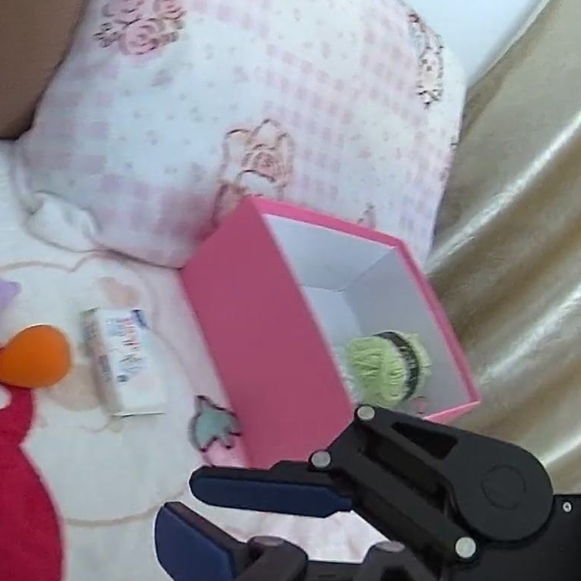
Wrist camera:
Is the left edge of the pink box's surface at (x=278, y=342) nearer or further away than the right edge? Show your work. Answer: Normal (right, down, forward): (-0.62, -0.04, -0.78)
Result: further away
